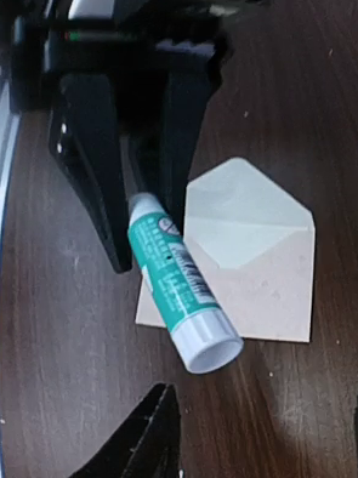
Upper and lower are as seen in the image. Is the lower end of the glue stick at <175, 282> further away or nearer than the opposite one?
Nearer.
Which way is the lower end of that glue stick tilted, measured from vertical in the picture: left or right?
Right.
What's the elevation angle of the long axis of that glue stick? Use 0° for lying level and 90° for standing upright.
18°.
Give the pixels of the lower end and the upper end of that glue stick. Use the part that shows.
<217, 368> and <137, 194>
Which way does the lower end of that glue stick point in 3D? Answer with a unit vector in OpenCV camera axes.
x=0.33, y=0.69, z=-0.65
